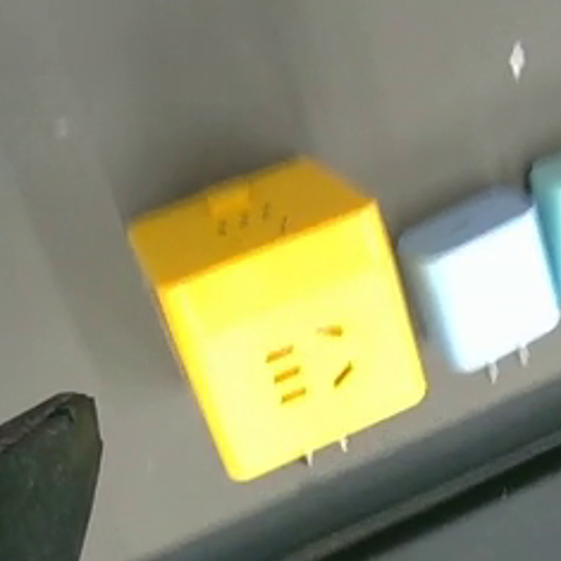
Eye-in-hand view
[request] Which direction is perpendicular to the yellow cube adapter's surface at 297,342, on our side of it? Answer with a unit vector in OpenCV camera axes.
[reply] [0.29, 0.29, -0.91]
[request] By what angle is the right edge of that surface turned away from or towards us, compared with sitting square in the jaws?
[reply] Away by 22 deg.
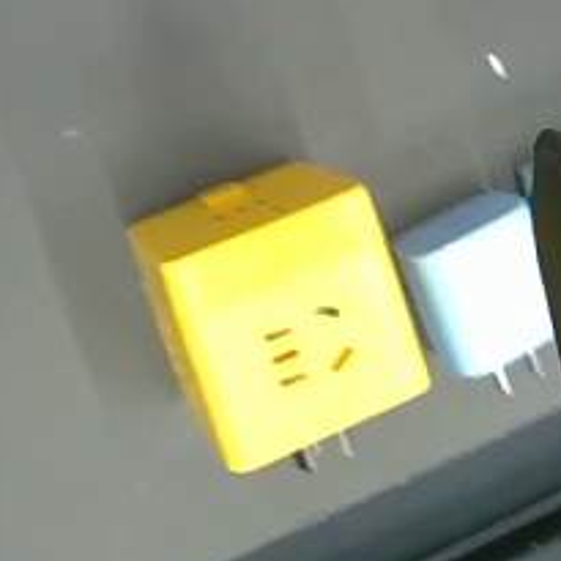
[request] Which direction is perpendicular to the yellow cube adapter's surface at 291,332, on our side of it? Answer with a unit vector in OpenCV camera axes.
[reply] [0.31, 0.19, -0.93]
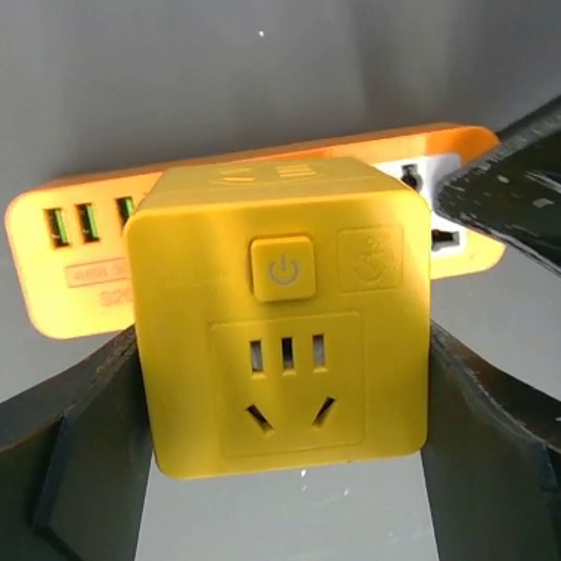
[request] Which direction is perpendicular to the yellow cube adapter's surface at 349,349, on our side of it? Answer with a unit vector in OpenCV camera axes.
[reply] [0.09, 0.24, -0.97]
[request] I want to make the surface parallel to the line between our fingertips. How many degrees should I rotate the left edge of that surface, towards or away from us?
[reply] Turn it away from us by 6 deg.
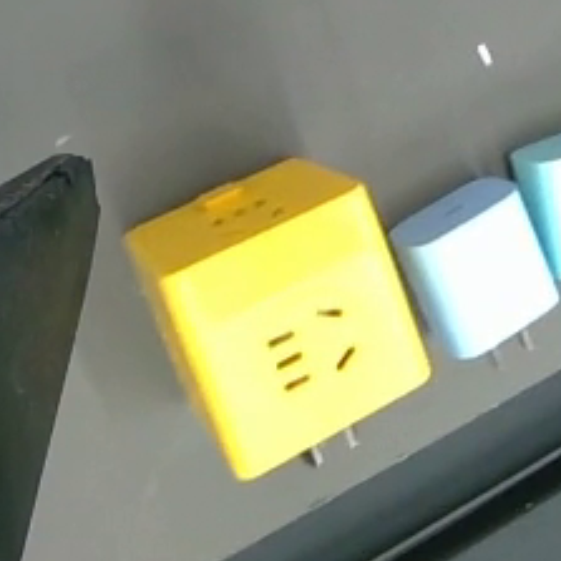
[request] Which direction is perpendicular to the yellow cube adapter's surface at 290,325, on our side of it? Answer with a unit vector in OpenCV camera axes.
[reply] [0.31, 0.21, -0.93]
